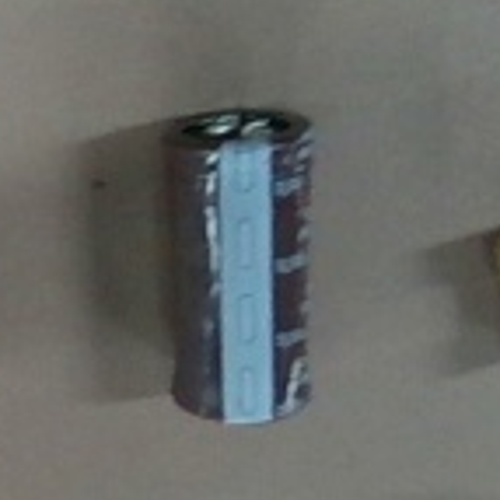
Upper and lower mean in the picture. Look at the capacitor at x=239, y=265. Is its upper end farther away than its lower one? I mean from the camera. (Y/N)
N

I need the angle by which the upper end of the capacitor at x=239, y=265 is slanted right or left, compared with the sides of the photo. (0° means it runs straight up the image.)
0 degrees

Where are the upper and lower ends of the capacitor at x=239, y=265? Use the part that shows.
x=238, y=109 and x=240, y=420

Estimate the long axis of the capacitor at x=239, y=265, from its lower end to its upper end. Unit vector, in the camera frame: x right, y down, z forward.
(-0.01, -0.95, -0.32)

